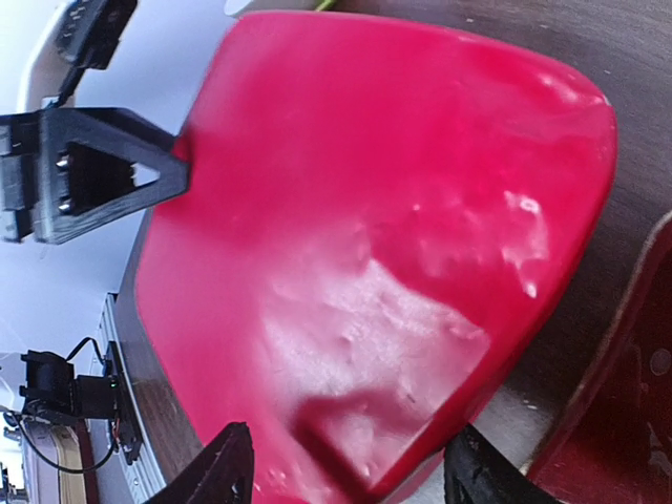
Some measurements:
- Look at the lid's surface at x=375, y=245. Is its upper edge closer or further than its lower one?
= further
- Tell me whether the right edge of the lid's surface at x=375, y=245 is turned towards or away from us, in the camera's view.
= towards
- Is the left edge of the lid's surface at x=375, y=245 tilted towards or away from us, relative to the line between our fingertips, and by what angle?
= away by 37°
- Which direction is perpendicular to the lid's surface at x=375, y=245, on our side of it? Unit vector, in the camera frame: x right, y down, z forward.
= x=-0.63, y=-0.13, z=-0.76
